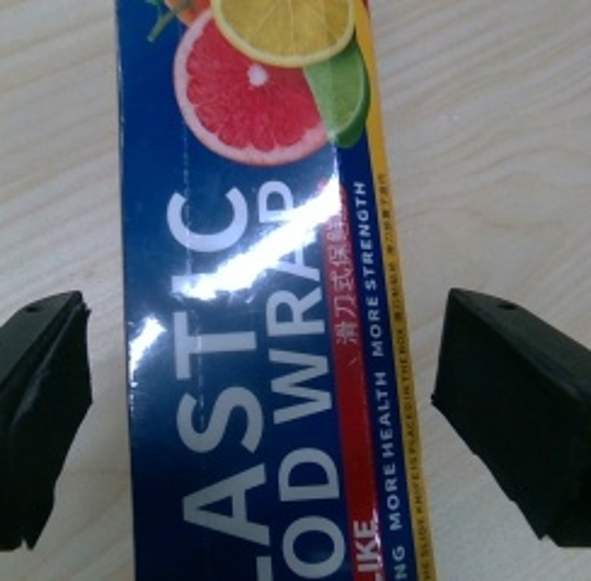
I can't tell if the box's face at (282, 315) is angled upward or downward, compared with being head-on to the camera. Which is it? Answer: Upward
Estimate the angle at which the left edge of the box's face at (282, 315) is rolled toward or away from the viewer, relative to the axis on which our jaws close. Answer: Toward the viewer by 1 degree
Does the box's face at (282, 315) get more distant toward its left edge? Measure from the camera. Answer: No
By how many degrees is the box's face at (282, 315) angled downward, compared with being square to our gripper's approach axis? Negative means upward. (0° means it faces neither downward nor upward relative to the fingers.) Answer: -28
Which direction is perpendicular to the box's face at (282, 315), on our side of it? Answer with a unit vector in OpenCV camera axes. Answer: x=0.17, y=-0.19, z=-0.97
